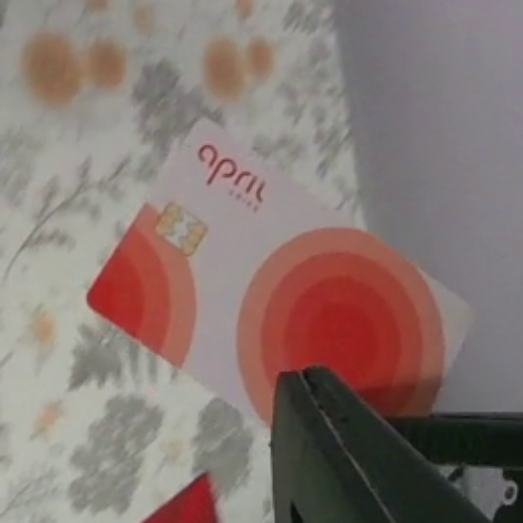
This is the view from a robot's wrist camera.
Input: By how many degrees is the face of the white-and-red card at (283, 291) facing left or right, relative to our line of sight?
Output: right by 23°
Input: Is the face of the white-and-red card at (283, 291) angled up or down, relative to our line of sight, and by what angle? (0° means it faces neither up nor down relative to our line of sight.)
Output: up by 2°
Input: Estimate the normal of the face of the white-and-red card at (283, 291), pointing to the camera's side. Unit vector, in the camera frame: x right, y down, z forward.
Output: (0.36, -0.06, -0.93)
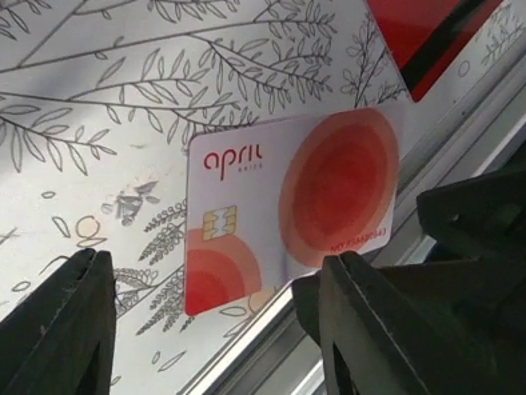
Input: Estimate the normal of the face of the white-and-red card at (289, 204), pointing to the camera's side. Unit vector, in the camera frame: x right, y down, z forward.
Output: (0.61, 0.38, -0.69)
